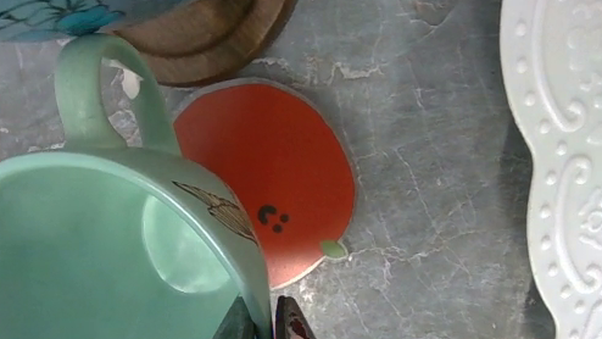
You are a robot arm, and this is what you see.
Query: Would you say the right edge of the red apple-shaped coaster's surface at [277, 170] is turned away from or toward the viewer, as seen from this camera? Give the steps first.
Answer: Normal (right, down, forward): x=-0.23, y=0.21, z=-0.95
Result: toward
